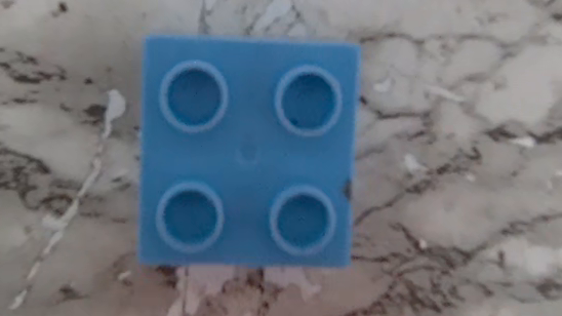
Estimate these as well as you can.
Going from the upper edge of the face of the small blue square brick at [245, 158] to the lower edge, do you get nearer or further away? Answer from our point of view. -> further away
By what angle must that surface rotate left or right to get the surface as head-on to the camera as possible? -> turn it 4° left
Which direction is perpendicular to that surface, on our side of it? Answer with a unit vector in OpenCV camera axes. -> (0.11, 0.17, -0.98)
